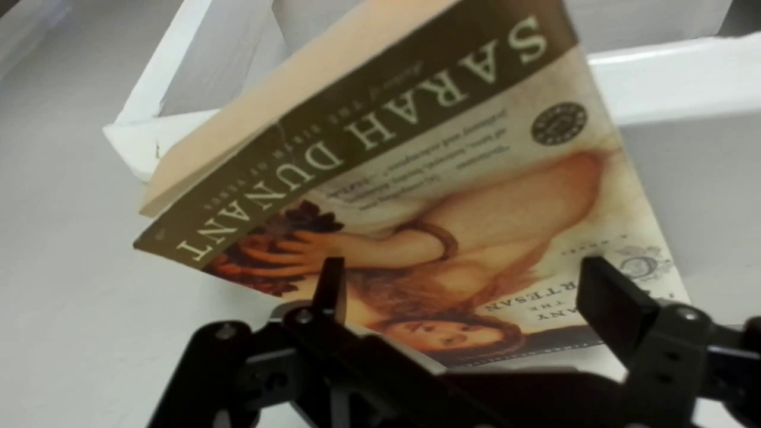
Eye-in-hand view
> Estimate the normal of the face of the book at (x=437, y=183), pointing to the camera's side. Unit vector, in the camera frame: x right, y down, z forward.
x=0.00, y=0.79, z=-0.61
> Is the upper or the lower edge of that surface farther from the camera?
The lower edge.
